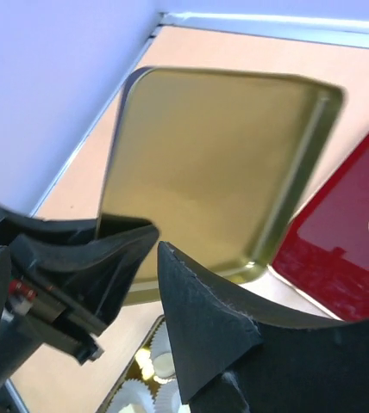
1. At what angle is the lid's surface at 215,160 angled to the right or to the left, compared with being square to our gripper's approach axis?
22° to the right
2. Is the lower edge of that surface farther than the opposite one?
Yes
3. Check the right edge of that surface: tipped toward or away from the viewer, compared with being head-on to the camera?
Away from the viewer
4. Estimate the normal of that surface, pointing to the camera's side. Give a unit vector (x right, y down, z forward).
(0.54, 0.50, -0.67)
